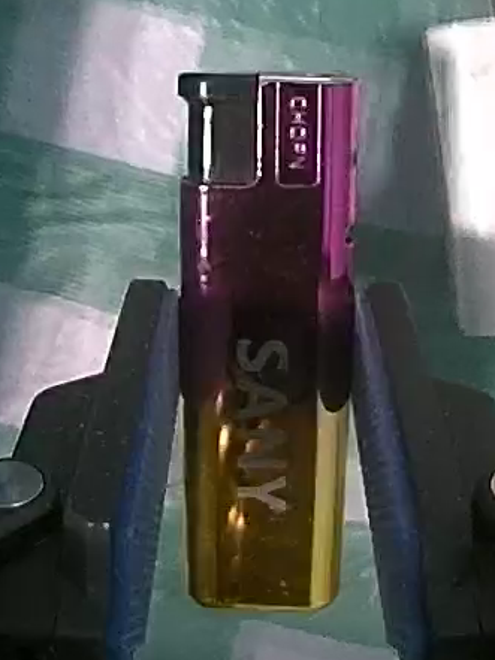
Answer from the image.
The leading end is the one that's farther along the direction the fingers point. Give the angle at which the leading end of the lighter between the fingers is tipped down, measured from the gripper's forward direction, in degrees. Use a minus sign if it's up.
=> -74
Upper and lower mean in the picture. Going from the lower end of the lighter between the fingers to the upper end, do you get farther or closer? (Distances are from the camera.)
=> closer
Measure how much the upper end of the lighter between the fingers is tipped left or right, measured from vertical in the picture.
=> right by 2 degrees
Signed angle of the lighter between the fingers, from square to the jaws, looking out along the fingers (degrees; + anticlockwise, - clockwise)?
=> -2
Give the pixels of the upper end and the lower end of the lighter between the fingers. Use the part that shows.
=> (275, 73) and (251, 613)
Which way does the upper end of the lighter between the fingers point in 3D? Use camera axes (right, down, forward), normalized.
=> x=0.04, y=-0.97, z=-0.25
